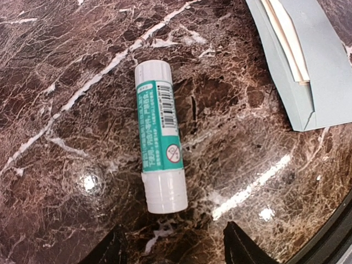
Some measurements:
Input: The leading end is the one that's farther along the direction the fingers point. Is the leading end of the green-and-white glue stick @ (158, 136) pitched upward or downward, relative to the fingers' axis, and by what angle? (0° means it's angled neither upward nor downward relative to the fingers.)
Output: upward by 57°
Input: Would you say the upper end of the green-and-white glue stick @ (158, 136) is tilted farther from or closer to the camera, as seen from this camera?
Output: farther from the camera
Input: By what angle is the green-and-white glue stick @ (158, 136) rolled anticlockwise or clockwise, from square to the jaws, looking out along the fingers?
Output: anticlockwise by 7°
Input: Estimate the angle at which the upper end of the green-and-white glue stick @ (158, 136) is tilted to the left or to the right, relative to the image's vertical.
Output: to the left by 6°
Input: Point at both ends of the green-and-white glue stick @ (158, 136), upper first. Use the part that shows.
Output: (151, 60) and (167, 213)
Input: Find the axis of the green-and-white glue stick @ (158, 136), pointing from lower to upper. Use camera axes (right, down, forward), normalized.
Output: [-0.12, -0.98, 0.16]
